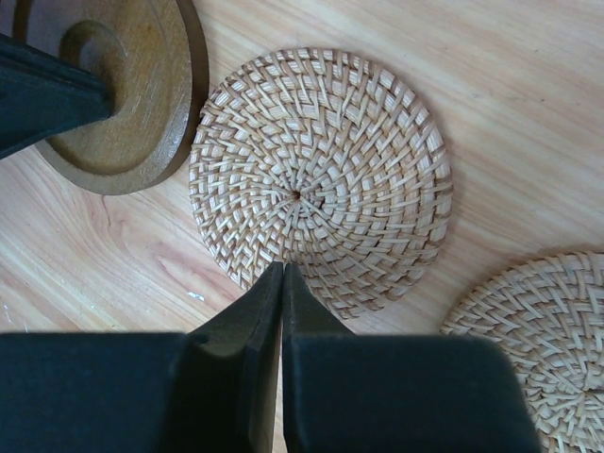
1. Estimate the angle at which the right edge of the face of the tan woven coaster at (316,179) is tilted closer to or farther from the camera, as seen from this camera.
closer to the camera by 19°
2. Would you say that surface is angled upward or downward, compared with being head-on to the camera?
downward
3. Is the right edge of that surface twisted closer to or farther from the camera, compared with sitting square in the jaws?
closer to the camera
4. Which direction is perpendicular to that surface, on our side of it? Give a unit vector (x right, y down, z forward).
(-0.36, 0.27, -0.89)
